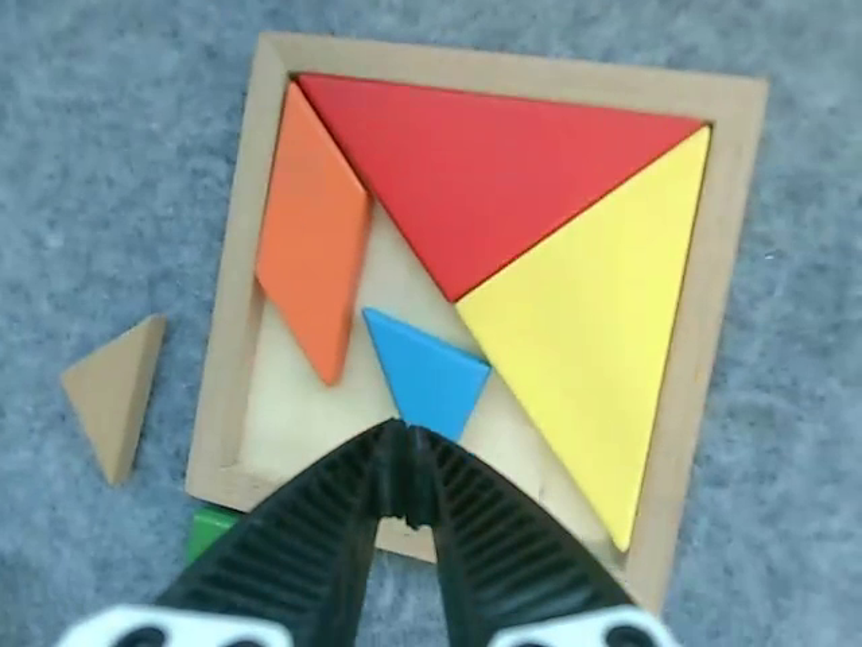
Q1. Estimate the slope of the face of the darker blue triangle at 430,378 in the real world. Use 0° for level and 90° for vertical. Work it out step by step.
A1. Normal (right, down, forward): x=-0.31, y=0.03, z=-0.95
Up: x=-0.23, y=0.01, z=-0.97
Result: 5°

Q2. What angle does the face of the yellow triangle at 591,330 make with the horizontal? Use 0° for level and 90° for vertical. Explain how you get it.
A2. Normal (right, down, forward): x=-0.21, y=0.01, z=-0.98
Up: x=-0.23, y=0.01, z=-0.97
Result: 1°

